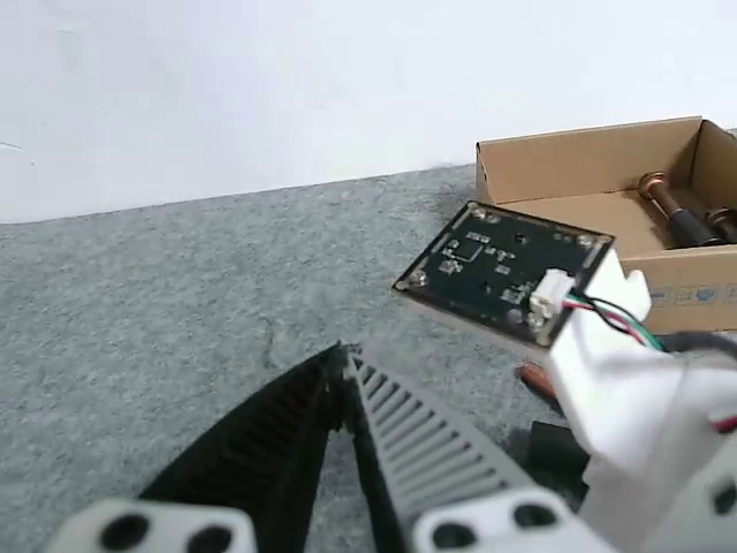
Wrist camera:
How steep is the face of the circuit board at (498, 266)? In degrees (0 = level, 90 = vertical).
8°
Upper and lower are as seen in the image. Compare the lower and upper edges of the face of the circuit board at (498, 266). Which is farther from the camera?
upper
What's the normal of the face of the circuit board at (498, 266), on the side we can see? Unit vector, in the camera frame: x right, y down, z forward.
x=-0.24, y=-0.71, z=-0.67
